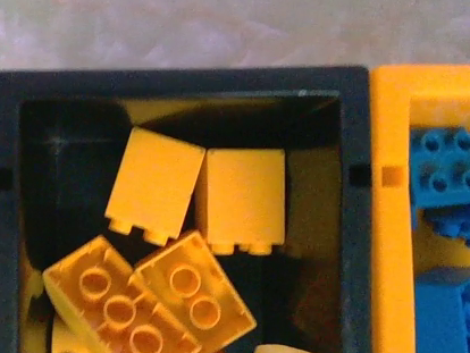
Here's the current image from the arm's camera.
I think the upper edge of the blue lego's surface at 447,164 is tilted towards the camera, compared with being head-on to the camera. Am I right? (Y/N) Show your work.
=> Normal (right, down, forward): (0.36, -0.14, -0.92)
Result: N
